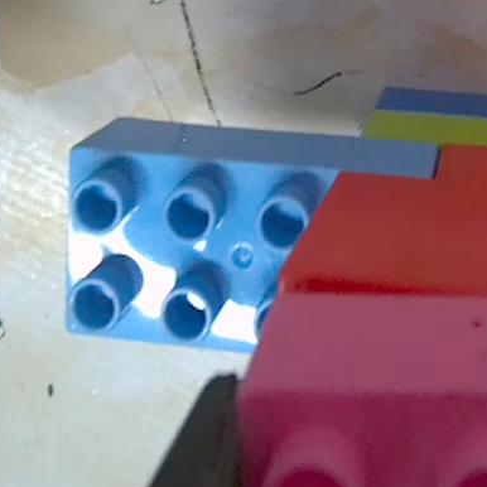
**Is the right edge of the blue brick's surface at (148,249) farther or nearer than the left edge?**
nearer

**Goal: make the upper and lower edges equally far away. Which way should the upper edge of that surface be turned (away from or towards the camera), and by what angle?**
turn it 23 deg away from the camera

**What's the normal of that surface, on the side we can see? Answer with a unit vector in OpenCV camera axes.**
(-0.31, 0.37, -0.88)

